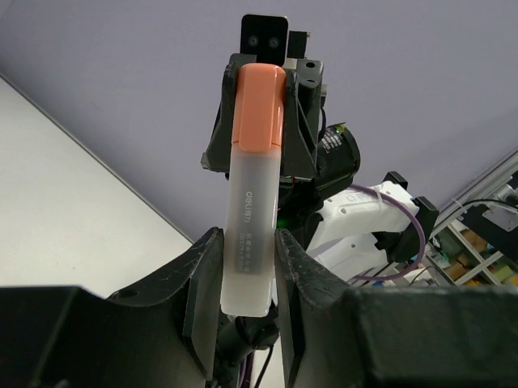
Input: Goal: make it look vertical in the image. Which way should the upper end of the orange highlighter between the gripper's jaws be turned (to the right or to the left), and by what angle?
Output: turn it 4 deg to the left
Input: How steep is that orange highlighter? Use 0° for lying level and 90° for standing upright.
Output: 46 deg
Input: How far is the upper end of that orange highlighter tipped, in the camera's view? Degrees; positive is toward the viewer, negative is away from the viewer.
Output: 0
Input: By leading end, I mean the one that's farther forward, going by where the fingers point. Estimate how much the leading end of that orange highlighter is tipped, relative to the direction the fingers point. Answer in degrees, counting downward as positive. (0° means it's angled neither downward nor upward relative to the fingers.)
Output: -41
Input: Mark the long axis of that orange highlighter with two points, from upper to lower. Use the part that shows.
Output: <260, 63> and <244, 316>
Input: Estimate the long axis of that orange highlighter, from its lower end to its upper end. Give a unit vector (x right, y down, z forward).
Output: (0.06, -1.00, -0.01)
